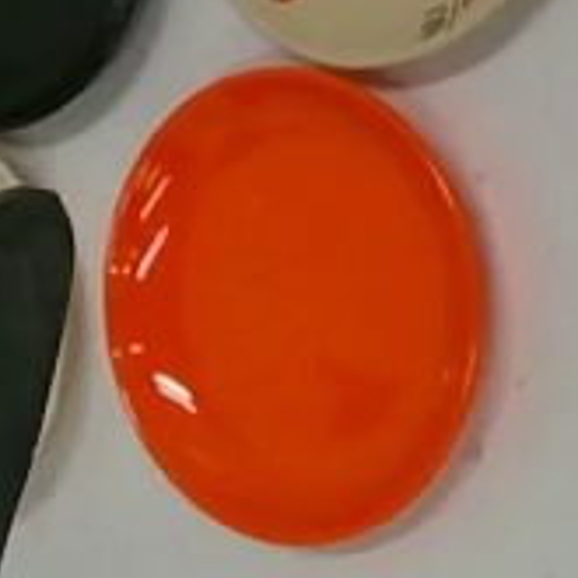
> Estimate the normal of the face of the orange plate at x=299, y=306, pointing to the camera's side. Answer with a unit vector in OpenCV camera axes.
[-0.62, 0.09, -0.78]
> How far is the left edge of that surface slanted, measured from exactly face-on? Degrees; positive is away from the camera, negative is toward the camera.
38
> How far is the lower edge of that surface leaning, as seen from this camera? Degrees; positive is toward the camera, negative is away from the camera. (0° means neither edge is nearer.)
-8
